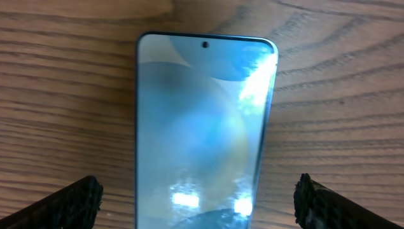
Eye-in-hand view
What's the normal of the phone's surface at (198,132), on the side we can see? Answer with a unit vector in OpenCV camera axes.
[-0.06, 0.25, -0.97]
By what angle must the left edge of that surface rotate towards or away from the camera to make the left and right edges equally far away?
Turn it 5 degrees towards the camera.
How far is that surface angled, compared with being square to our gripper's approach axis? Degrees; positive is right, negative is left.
-4
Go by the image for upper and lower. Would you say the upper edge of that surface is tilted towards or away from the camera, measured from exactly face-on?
Towards.
